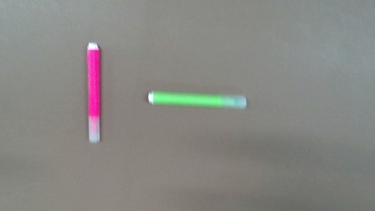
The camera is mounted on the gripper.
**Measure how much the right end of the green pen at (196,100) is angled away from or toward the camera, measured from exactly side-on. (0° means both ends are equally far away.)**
8° away from the camera

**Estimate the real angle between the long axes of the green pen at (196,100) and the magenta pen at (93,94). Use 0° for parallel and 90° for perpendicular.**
90°

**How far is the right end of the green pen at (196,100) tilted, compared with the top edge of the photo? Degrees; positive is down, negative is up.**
3

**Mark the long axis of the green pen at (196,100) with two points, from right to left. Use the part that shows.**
(246,103) and (148,97)

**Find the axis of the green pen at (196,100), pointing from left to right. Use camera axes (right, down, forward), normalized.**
(0.99, 0.06, 0.10)

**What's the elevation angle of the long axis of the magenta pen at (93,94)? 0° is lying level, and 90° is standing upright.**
0°

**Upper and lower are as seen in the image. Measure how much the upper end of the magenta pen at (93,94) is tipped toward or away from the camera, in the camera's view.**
8° toward the camera

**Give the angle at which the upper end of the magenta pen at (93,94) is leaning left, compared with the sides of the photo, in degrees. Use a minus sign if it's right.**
0

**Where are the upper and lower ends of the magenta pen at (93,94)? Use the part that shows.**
(93,43) and (94,142)

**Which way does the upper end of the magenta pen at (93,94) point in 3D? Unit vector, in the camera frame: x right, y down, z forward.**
(0.07, -0.99, -0.15)

